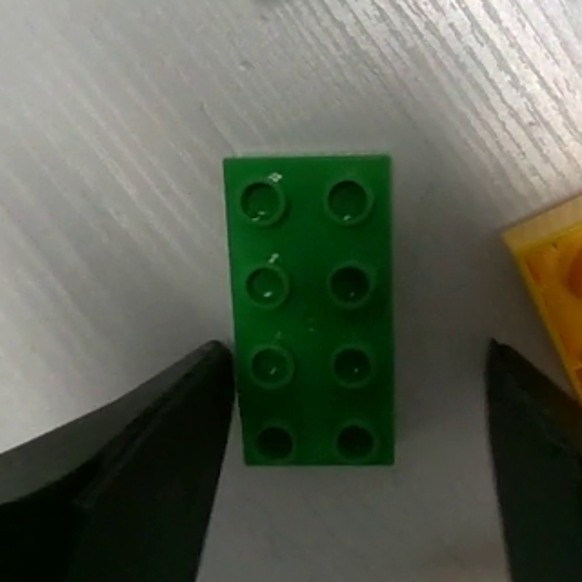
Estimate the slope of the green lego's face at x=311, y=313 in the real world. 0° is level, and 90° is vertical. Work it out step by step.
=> Normal (right, down, forward): [-0.15, 0.22, -0.96]
Up: [-0.15, 0.25, -0.96]
Result: 2 degrees
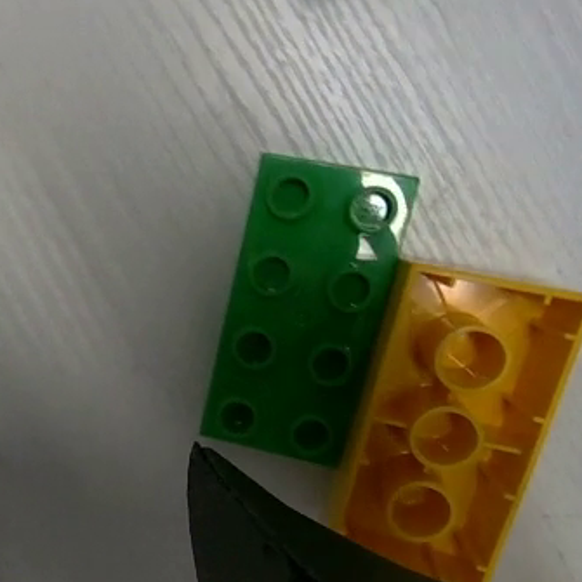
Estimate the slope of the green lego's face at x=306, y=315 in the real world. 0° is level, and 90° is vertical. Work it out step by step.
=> Normal (right, down, forward): [0.00, 0.12, -0.99]
Up: [0.02, 0.12, -0.99]
Result: 1 degree
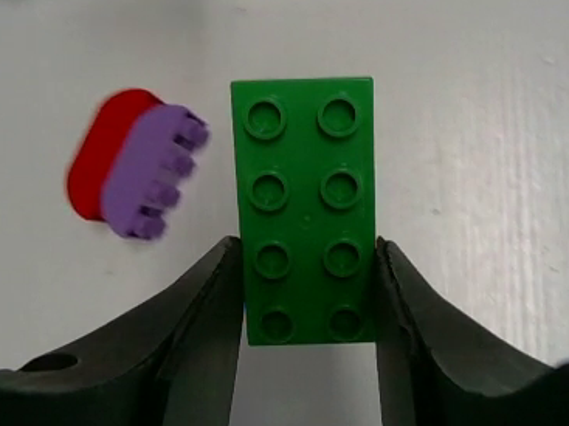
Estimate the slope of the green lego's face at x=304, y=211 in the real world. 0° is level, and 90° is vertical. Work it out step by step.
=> Normal (right, down, forward): [-0.01, 0.18, -0.98]
Up: [-0.18, -0.08, -0.98]
Result: 18 degrees
